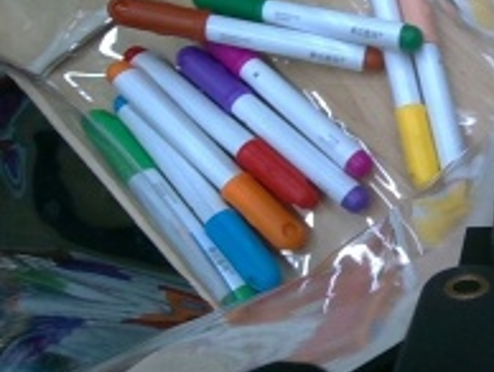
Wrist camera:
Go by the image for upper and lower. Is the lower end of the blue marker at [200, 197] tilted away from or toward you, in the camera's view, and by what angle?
Toward me by 28 degrees
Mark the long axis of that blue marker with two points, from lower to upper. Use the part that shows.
[276, 286] and [117, 98]
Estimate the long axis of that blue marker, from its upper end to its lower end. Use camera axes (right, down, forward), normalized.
x=0.56, y=0.71, z=-0.43
